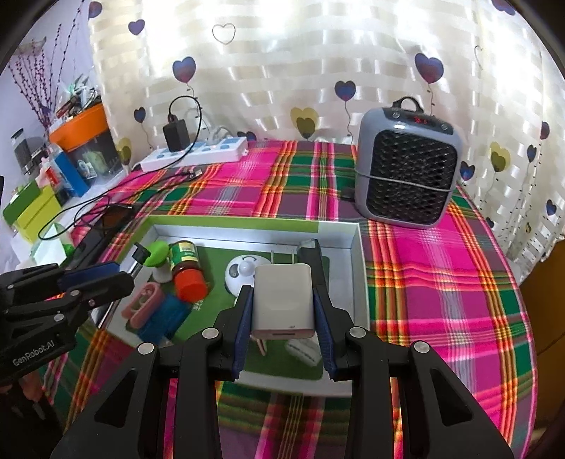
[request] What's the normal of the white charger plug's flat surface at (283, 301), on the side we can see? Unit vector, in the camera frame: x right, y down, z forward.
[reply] [-0.10, -0.65, -0.75]
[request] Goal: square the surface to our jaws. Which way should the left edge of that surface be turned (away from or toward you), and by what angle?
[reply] Turn it toward me by 6 degrees.
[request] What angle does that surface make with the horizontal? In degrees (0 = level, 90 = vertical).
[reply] 6 degrees.
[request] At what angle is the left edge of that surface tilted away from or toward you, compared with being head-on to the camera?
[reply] Away by 6 degrees.
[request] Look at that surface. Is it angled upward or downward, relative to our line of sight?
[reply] Up.
